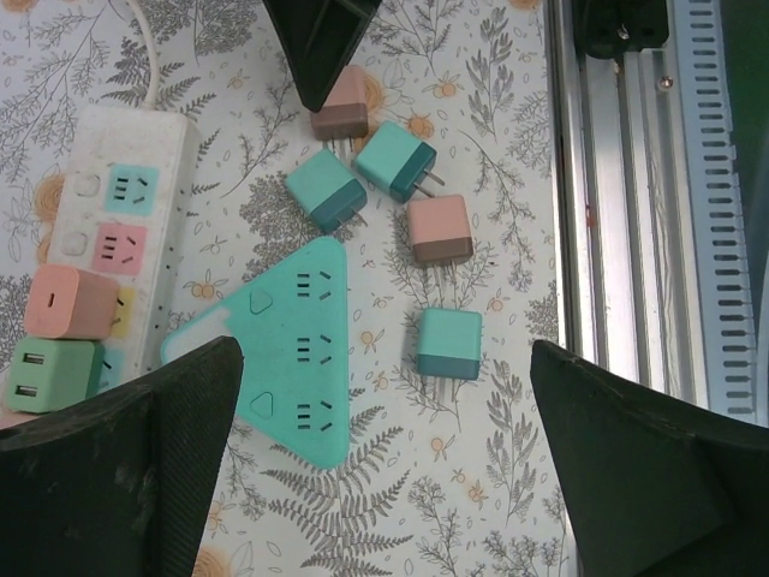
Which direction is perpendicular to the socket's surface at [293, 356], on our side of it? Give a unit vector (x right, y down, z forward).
x=0.21, y=-0.14, z=-0.97
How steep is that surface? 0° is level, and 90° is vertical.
11 degrees
